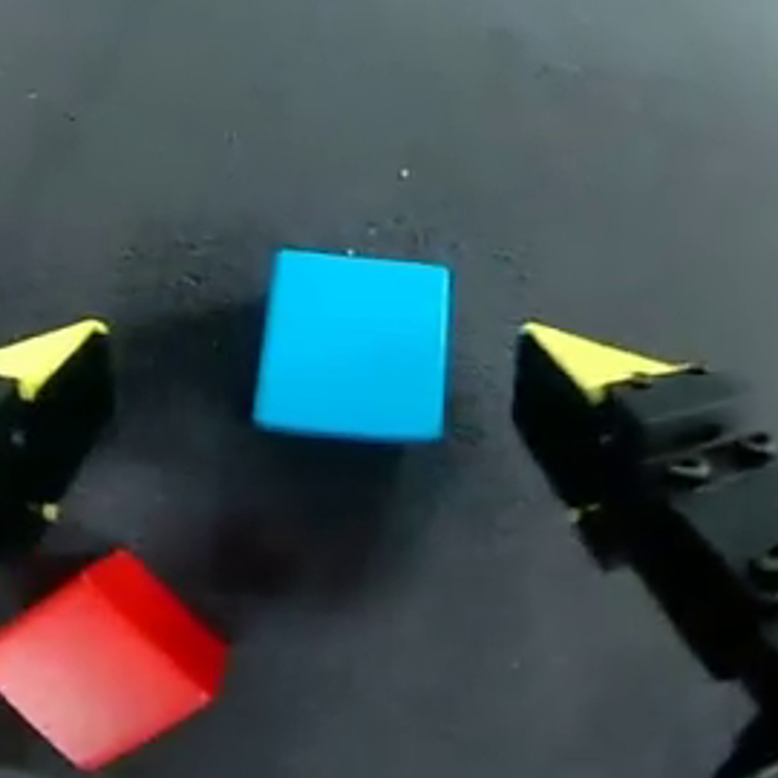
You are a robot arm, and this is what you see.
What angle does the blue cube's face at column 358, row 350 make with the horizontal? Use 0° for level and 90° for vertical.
1°
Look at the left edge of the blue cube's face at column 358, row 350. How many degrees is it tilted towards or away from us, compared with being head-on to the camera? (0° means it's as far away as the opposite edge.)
towards by 8°
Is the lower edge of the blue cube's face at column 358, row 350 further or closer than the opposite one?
closer
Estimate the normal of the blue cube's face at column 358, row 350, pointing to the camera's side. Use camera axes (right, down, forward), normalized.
(0.18, -0.10, -0.98)
